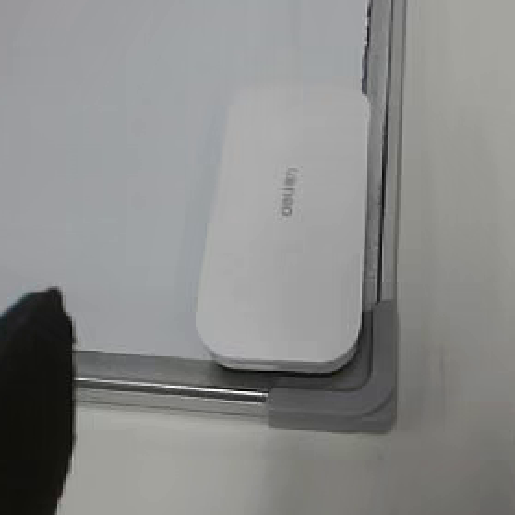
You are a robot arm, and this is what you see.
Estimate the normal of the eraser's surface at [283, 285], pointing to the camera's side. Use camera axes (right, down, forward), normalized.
x=-0.15, y=-0.64, z=-0.76
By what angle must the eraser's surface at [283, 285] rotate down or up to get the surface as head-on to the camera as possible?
turn it 38° down
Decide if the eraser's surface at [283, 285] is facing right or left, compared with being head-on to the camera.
left
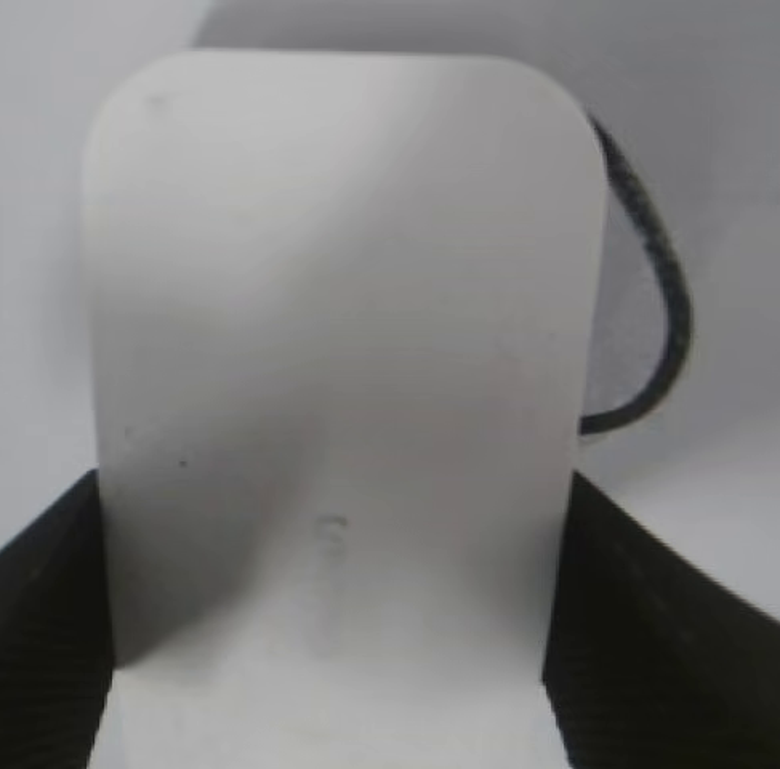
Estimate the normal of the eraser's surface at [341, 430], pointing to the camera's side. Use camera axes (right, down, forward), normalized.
x=0.04, y=0.27, z=-0.96
